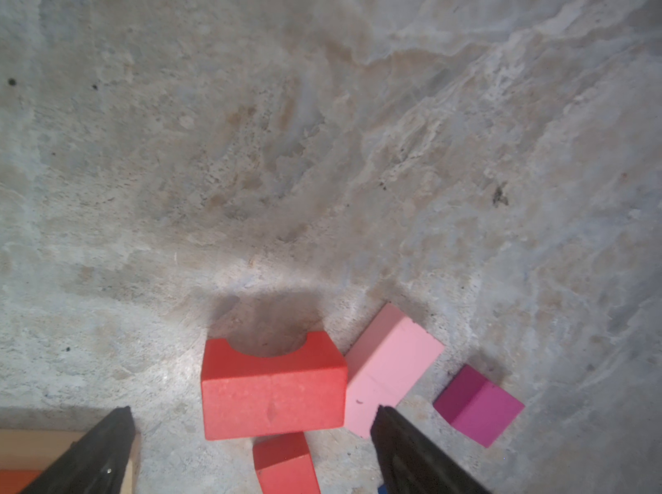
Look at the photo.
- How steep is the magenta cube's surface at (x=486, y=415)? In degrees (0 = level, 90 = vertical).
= 1°.
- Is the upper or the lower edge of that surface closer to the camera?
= The upper edge.
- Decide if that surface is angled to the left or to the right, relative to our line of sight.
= To the right.
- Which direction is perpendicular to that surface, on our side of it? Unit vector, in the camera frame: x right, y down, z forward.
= x=0.31, y=0.20, z=-0.93
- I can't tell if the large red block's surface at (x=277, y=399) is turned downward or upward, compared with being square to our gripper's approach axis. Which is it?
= Upward.
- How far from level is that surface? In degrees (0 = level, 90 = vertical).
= 2°.
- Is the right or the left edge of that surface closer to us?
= The left edge.
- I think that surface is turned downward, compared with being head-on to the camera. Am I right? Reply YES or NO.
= YES
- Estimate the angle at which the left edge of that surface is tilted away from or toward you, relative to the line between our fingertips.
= Toward me by 5°.
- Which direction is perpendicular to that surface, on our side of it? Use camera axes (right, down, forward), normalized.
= x=0.36, y=0.21, z=-0.91
